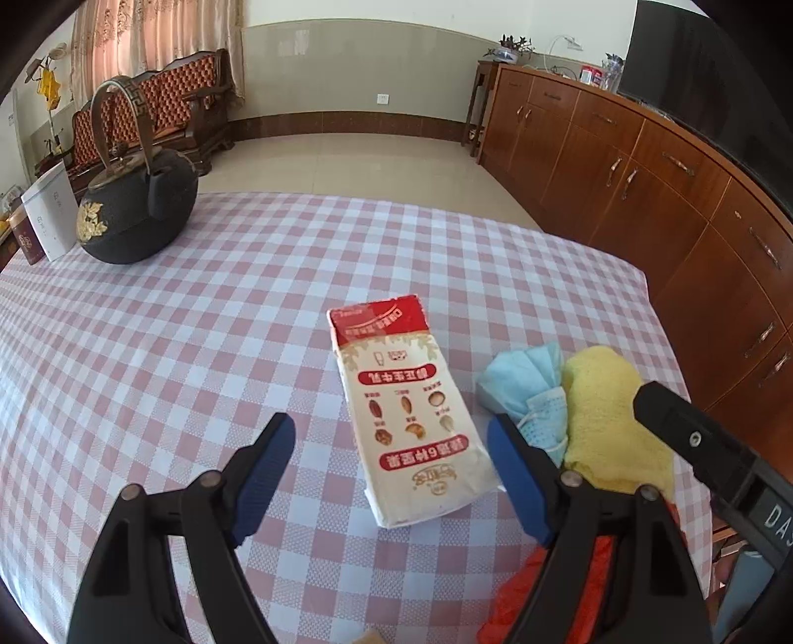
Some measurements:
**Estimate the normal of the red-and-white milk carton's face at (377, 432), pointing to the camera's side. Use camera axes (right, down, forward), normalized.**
(0.14, -0.68, -0.72)

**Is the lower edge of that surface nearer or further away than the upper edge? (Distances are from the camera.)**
Nearer

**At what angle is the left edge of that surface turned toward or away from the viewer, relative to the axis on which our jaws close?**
Toward by 6 degrees

